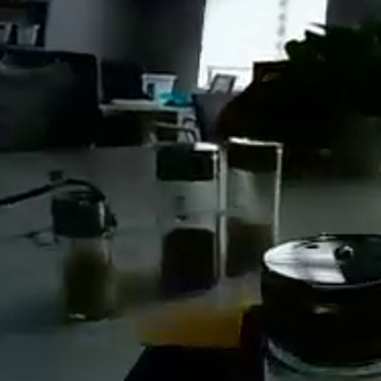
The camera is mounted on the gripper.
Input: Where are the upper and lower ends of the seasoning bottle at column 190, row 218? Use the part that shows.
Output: column 192, row 142 and column 191, row 293
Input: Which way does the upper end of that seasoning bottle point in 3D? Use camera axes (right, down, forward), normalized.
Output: [0.04, -0.97, -0.23]
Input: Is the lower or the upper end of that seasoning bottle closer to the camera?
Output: Upper.
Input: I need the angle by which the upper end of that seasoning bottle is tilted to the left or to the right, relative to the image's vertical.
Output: 0°.
